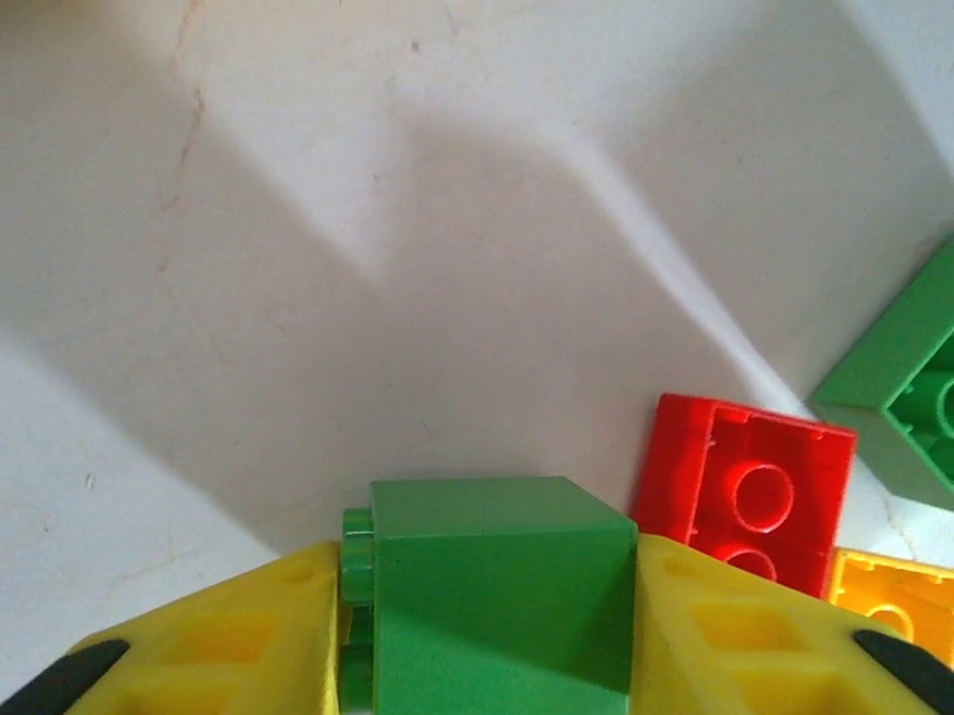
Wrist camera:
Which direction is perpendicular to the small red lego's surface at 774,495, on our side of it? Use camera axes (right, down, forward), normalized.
x=0.07, y=0.00, z=-1.00
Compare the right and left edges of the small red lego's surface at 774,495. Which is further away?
Right
